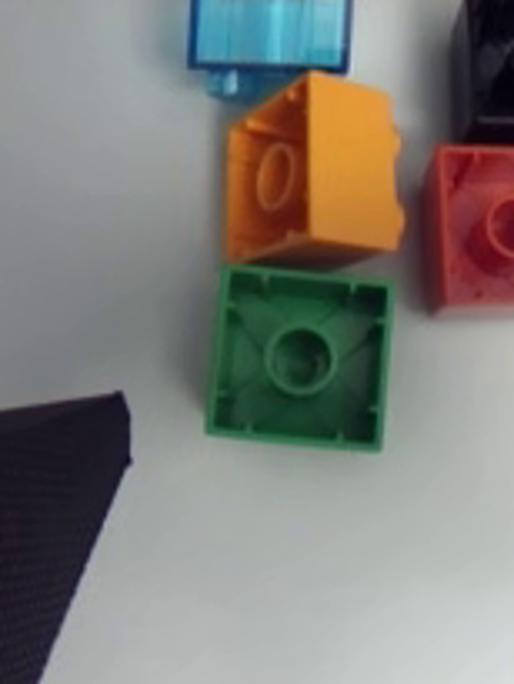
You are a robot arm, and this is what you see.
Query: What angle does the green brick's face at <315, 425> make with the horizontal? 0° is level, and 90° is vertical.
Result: 4 degrees
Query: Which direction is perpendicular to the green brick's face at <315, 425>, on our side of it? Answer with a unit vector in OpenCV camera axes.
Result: (-0.05, -0.04, -1.00)
